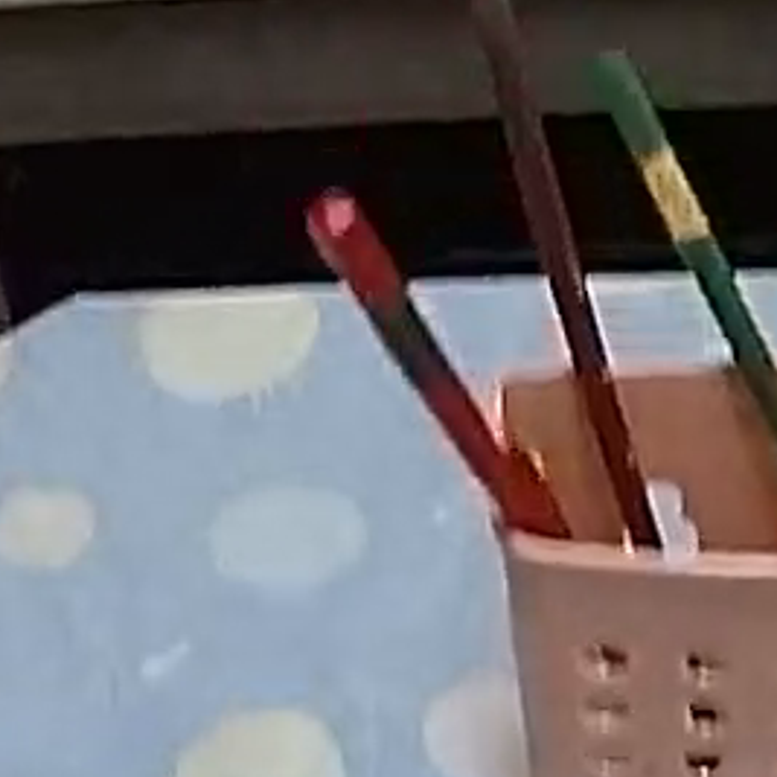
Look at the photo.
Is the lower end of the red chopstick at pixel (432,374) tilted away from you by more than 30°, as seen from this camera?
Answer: yep
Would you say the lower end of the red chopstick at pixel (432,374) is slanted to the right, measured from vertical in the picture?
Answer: yep
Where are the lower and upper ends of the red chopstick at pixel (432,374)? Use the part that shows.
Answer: (553,548) and (316,196)
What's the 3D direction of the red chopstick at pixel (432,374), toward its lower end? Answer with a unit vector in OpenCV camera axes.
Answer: [0.45, 0.63, 0.63]
